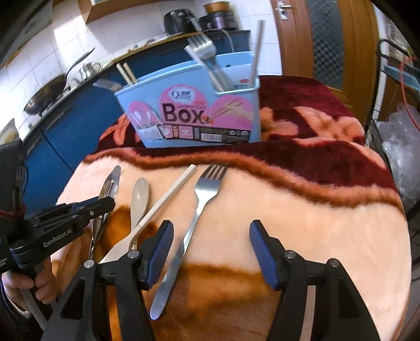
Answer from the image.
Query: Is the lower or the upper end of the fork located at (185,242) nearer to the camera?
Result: The lower end
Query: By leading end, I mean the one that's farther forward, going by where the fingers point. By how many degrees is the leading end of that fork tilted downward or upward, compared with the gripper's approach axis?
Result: 42° upward
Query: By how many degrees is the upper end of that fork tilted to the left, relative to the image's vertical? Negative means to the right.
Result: -23
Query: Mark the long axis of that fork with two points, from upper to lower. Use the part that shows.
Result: (218,162) and (152,319)
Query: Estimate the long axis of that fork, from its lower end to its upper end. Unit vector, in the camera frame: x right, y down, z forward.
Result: (0.33, -0.75, 0.58)
